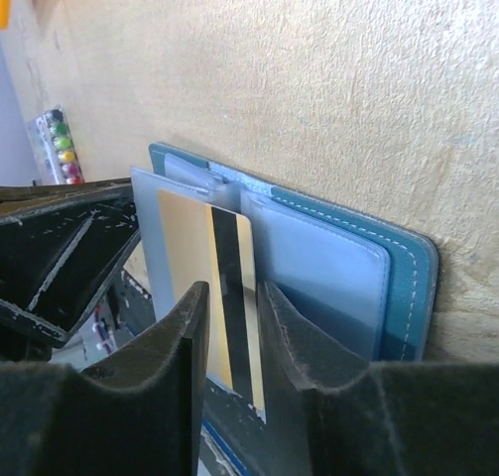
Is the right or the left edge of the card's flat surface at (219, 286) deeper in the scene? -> The left edge
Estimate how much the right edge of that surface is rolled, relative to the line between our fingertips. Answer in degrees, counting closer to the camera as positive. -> 46
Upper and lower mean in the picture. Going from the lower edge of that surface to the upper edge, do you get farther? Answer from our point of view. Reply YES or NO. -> NO
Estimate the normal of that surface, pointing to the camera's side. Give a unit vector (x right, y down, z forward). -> [-0.71, 0.36, -0.61]
